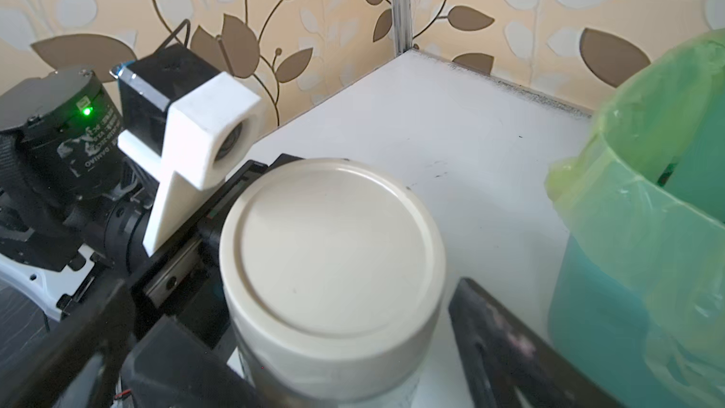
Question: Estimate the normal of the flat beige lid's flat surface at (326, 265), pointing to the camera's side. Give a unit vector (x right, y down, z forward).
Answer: [0.13, -0.61, -0.79]

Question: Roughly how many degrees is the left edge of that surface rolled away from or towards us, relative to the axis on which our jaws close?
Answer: Away by 2 degrees.

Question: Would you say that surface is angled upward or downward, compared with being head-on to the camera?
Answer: Up.

